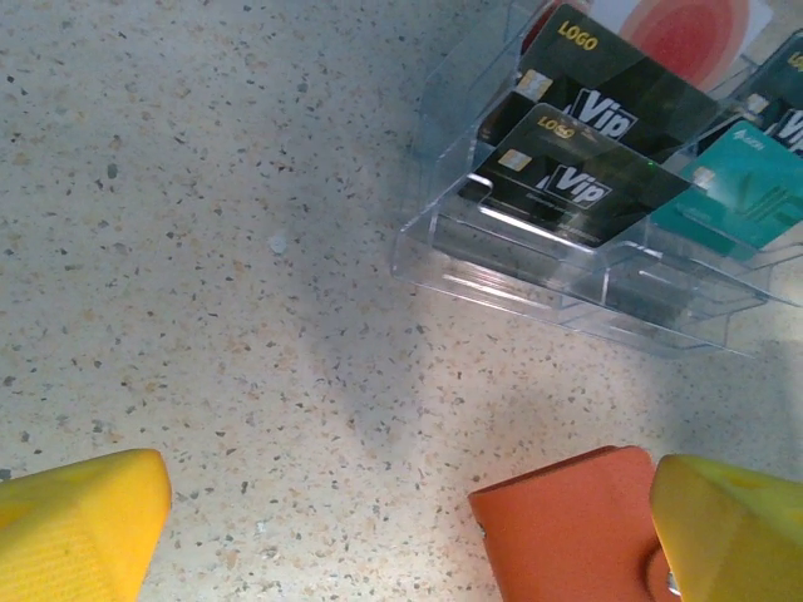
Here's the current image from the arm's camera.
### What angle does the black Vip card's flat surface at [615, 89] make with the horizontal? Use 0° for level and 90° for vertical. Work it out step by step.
Normal (right, down, forward): [0.09, 0.76, -0.64]
Up: [0.45, -0.13, -0.88]
Result: 59°.

